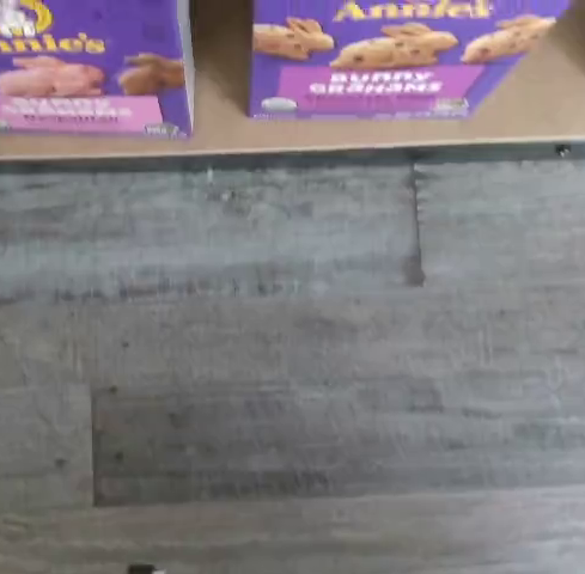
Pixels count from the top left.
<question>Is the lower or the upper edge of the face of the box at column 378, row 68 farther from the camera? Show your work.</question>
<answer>Normal (right, down, forward): x=0.01, y=0.99, z=-0.10
Result: Lower.</answer>
